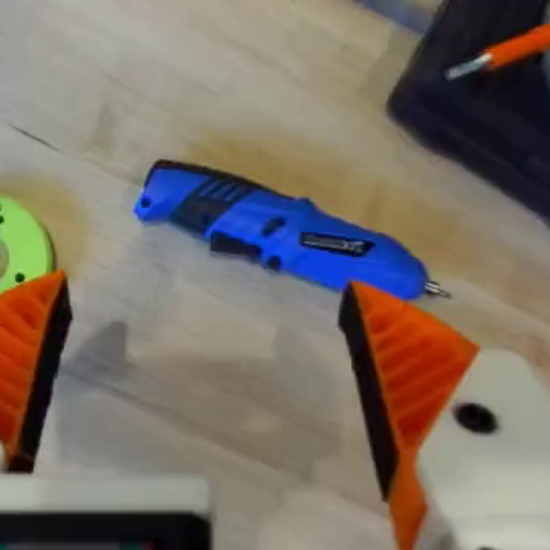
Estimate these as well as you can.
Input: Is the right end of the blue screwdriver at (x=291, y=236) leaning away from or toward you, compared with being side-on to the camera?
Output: away
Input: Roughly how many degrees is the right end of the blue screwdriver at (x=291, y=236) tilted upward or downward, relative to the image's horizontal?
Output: down by 20 degrees
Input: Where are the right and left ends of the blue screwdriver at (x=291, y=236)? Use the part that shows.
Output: (x=450, y=294) and (x=143, y=182)
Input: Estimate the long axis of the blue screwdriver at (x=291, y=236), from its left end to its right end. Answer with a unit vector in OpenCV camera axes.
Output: [0.93, 0.34, 0.16]
